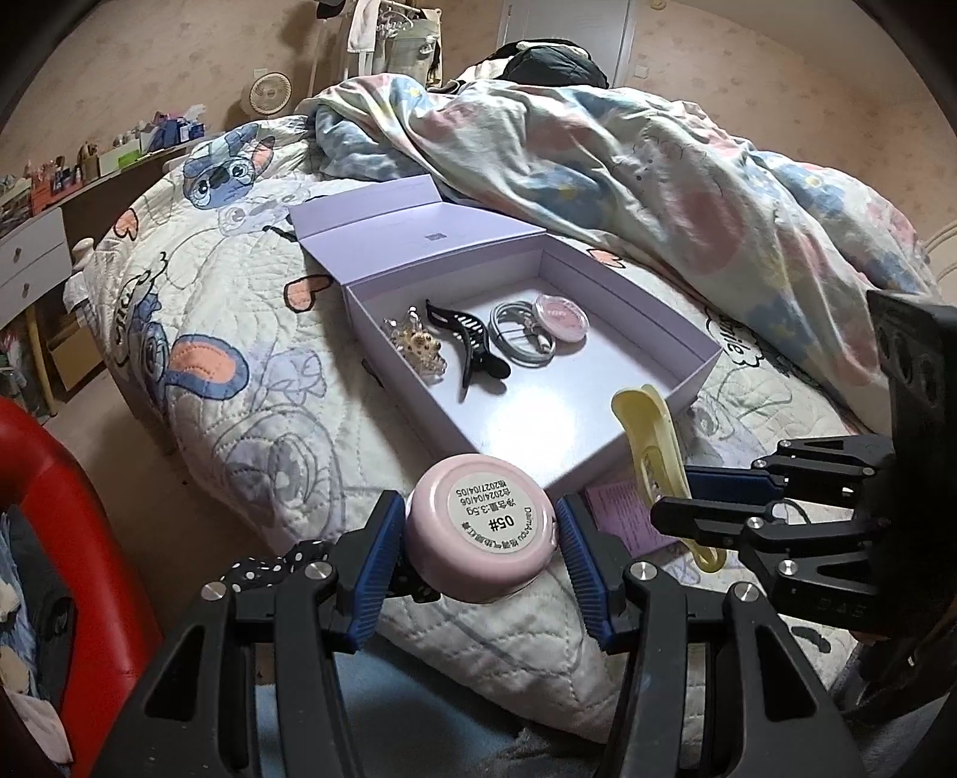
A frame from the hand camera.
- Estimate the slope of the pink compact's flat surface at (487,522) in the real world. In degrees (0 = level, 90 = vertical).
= 12 degrees.
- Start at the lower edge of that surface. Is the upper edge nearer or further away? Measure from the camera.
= Further away.
